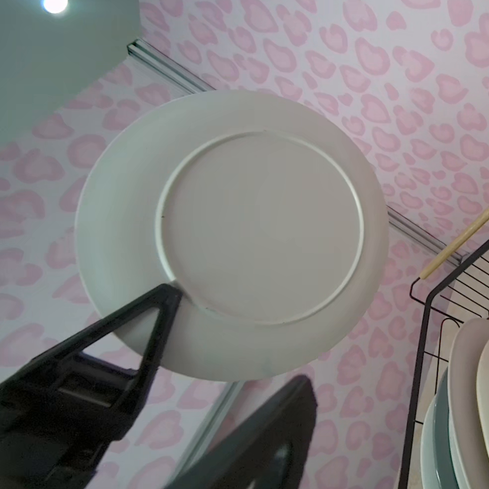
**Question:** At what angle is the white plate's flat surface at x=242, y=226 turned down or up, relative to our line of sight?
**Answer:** up by 2°

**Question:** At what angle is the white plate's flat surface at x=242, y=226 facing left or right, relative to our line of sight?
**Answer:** right by 7°

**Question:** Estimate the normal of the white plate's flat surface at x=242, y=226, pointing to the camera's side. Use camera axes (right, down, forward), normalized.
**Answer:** [0.13, 0.00, -0.99]

